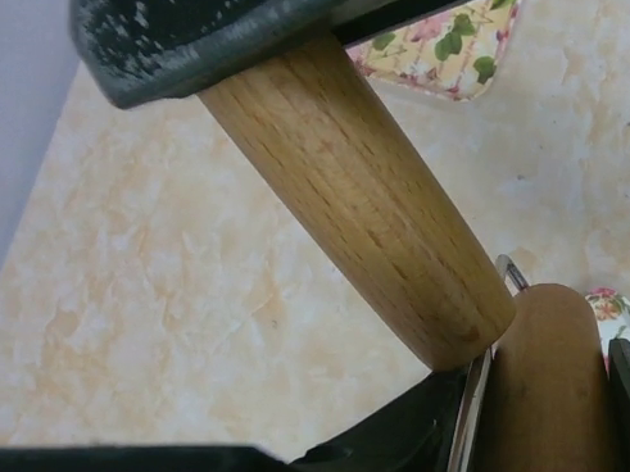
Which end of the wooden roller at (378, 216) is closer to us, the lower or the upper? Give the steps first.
Ends: upper (260, 56); lower (479, 353)
Axis, lower to upper (right, down, forward): [-0.59, -0.80, -0.11]
Result: upper
